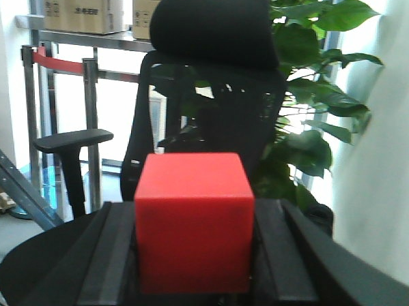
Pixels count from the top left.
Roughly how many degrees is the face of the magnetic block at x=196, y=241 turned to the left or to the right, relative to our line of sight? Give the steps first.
Normal (right, down, forward): (0.08, 0.37, -0.93)
Result: 4 deg right
